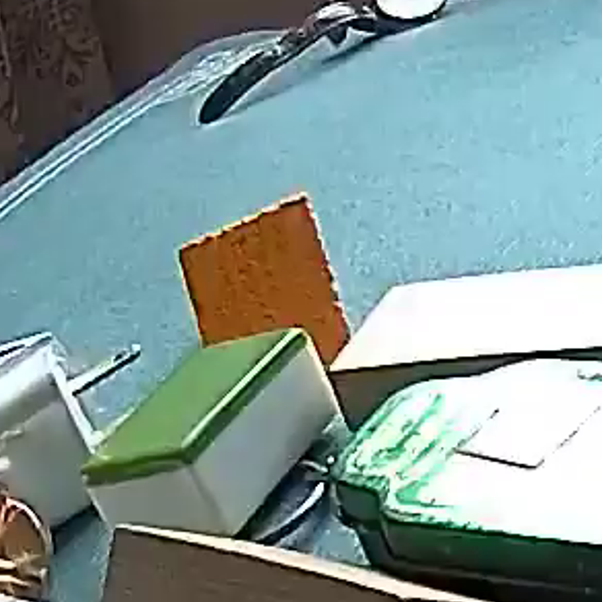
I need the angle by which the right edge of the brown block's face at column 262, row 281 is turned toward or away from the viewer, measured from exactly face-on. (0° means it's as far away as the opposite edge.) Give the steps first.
Normal (right, down, forward): x=-0.21, y=-0.32, z=-0.92
Result: 15 degrees toward the viewer
